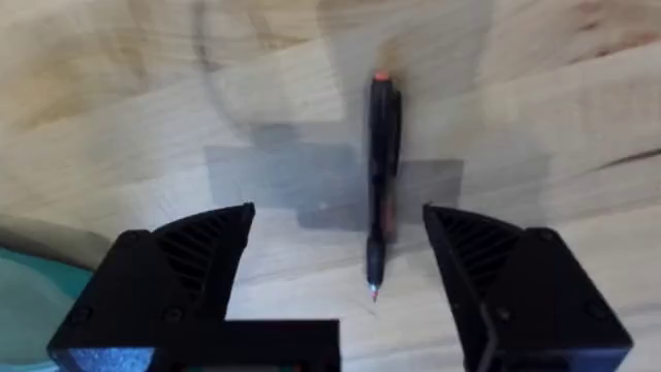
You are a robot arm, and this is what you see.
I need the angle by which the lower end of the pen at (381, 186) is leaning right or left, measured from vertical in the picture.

Left by 4°.

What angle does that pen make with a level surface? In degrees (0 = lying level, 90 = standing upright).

1°.

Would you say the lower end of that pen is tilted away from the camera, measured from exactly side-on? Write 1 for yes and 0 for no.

1

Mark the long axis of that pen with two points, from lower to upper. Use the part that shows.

(374, 301) and (389, 71)

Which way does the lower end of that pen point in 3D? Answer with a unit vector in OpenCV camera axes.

(0.01, 0.87, 0.50)

